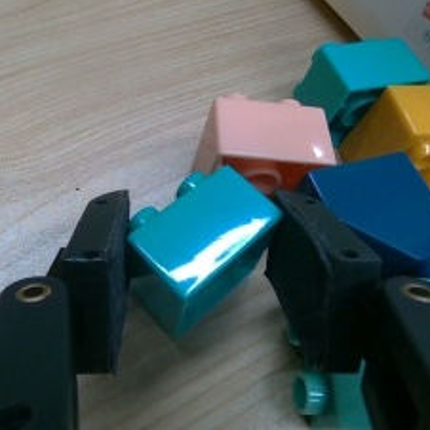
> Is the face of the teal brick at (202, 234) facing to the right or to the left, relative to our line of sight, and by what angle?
right by 7 degrees
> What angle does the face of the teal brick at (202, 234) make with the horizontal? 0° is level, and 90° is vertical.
7 degrees
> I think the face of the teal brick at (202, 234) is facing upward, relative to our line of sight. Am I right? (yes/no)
yes
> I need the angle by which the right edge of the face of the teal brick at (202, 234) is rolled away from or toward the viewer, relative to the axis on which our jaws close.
away by 1 degree
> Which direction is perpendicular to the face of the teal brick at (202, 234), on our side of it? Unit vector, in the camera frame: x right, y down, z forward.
x=0.13, y=-0.49, z=-0.86
